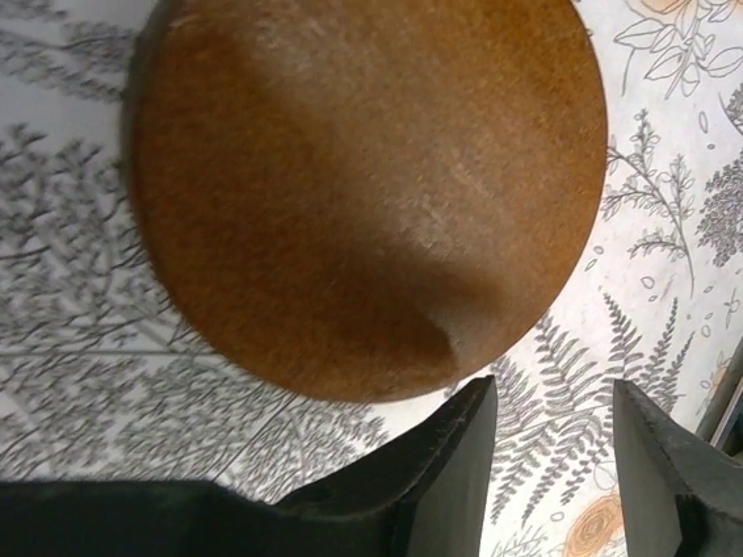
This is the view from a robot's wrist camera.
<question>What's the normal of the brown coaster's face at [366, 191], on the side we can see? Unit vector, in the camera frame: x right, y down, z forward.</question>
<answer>(0.39, 0.37, -0.84)</answer>
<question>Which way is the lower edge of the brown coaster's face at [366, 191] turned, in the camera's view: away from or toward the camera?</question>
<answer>Away</answer>
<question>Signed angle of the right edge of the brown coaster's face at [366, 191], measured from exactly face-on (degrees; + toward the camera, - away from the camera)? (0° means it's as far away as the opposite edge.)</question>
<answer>-23</answer>
